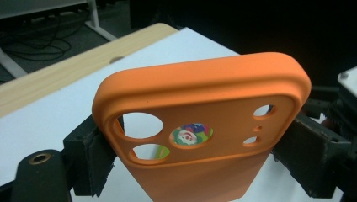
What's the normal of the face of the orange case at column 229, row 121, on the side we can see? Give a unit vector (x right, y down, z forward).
[0.08, 0.69, -0.72]

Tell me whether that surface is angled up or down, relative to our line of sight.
down

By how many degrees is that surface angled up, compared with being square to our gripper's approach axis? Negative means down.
-25

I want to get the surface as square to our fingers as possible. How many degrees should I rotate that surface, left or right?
turn it 5 degrees left

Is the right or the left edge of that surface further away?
right

